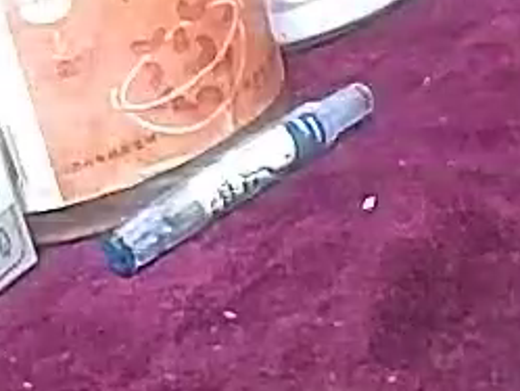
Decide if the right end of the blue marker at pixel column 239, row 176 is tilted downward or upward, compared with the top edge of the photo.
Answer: upward
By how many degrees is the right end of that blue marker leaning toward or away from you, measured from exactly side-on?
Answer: away from me by 28 degrees
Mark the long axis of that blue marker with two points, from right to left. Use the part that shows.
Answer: column 372, row 94 and column 110, row 264
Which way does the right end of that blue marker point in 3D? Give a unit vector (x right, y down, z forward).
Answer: (0.74, -0.48, 0.48)
